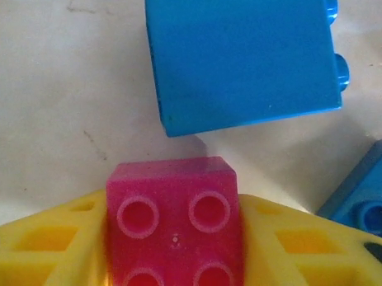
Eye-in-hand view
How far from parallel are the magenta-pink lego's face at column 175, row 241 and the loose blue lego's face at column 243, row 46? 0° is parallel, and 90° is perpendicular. 3 degrees.
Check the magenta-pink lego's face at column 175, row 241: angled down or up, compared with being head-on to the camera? Down.
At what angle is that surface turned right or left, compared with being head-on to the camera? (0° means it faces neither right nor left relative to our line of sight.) Right by 1 degree.
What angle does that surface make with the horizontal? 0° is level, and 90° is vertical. 4 degrees.
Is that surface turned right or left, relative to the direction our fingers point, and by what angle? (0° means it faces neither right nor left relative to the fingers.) Right by 1 degree.
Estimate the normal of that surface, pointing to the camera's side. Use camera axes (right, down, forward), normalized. [0.06, 0.10, -0.99]
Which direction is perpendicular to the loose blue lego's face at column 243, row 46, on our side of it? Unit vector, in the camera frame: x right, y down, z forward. [0.11, 0.13, -0.99]
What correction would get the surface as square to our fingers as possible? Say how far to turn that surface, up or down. Turn it down by 28 degrees.
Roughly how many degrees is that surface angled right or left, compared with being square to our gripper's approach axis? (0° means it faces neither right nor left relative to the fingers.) Right by 4 degrees.
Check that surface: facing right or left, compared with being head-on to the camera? Right.
